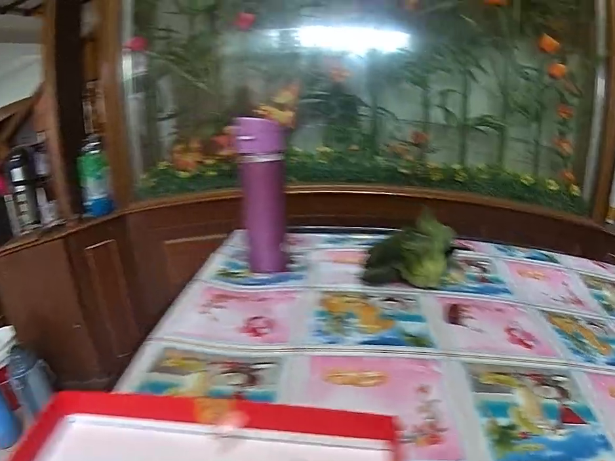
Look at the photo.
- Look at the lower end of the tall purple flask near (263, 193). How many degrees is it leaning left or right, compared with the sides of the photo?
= Right by 4 degrees
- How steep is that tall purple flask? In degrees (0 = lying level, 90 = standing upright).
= 88 degrees
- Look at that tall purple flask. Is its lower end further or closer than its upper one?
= Further
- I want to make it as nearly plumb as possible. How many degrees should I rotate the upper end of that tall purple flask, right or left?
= Turn it right by 2 degrees
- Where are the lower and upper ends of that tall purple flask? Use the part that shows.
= (268, 274) and (259, 114)
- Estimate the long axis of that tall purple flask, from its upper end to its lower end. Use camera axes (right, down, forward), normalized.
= x=0.03, y=0.96, z=0.27
